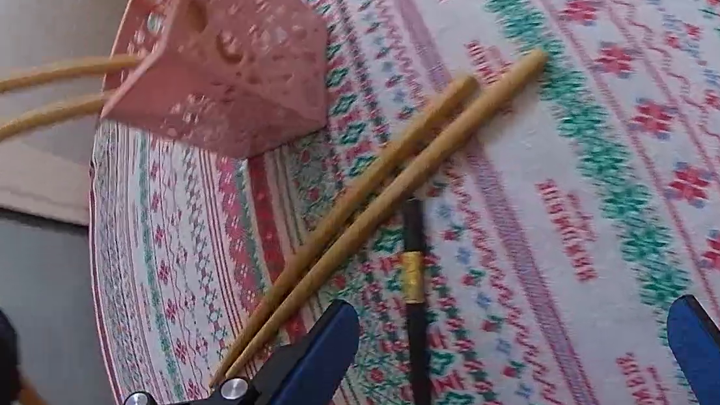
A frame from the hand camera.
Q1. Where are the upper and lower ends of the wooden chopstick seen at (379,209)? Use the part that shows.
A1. (546,54) and (229,375)

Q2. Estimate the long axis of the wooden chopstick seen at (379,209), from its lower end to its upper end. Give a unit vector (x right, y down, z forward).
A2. [0.66, -0.67, -0.35]

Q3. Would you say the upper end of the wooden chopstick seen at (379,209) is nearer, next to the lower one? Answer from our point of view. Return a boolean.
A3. True

